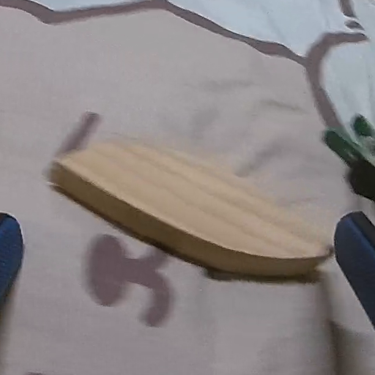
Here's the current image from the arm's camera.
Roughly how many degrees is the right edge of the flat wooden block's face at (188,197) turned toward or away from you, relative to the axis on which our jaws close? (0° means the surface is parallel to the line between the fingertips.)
9° away from me.

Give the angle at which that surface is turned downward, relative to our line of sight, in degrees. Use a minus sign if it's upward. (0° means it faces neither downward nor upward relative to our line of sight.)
-35

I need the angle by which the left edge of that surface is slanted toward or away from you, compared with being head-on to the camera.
14° toward me.

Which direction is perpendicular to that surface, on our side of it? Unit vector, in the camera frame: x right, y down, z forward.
(0.20, -0.58, -0.79)

